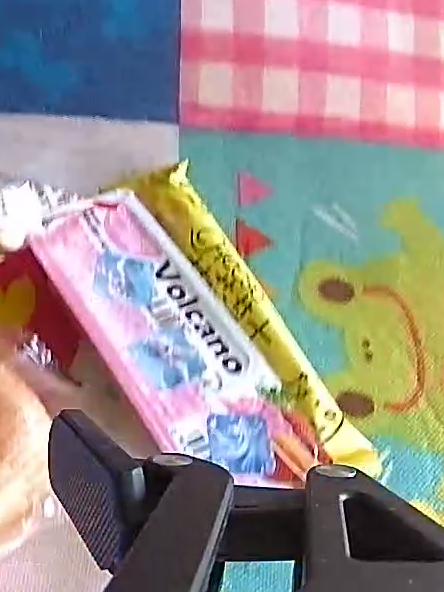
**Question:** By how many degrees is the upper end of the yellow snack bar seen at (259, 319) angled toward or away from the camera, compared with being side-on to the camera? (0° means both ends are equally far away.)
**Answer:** Away from the camera by 24°

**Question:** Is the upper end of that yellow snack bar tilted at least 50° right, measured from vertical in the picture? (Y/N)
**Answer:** N

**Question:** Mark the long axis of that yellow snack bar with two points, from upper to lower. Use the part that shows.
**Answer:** (143, 160) and (363, 484)

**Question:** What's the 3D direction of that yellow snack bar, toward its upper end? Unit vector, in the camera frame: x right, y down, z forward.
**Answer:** (-0.52, -0.74, 0.43)

